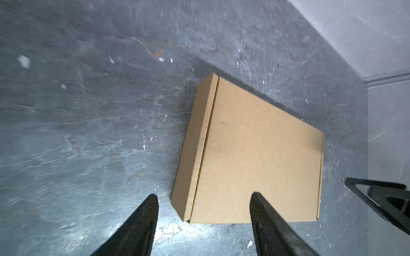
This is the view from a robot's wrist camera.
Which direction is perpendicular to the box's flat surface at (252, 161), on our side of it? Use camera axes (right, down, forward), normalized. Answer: [0.48, -0.01, -0.88]
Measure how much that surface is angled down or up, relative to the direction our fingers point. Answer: 29° up
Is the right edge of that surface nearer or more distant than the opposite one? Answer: More distant
